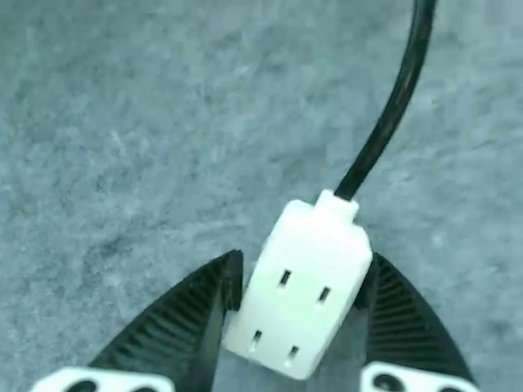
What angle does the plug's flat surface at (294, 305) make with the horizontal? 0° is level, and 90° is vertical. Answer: 8 deg.
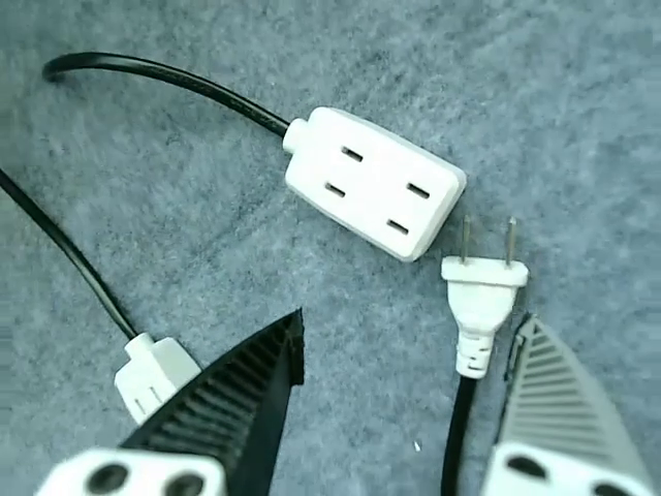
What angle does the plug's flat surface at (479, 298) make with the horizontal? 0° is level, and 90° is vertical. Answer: 15 deg.
